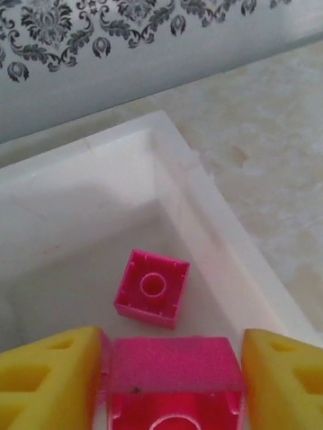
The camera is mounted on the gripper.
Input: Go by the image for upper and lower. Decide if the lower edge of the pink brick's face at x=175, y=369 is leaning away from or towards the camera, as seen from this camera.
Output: towards the camera
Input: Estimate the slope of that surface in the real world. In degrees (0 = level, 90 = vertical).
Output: 43 deg
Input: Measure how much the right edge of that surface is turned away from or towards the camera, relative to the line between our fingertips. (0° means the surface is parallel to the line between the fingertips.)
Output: away from the camera by 3 deg
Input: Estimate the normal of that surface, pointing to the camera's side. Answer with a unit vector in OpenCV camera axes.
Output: x=0.05, y=-0.95, z=-0.30
